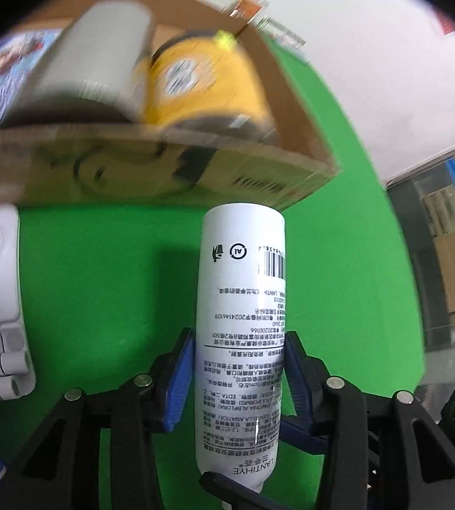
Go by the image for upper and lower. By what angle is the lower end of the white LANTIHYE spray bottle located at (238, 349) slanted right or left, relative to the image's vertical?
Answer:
Left by 4°
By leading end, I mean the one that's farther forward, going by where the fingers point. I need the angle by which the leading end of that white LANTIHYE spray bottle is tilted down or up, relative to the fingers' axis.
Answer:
Up by 66°
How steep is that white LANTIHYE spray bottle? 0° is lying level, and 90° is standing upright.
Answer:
9°
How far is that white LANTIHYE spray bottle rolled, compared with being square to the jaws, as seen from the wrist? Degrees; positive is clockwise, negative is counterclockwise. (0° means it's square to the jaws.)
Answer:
4
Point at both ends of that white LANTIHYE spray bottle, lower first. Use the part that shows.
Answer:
(226, 490) and (248, 203)
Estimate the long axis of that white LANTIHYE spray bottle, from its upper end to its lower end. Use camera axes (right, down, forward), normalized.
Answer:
(-0.08, 0.97, -0.22)
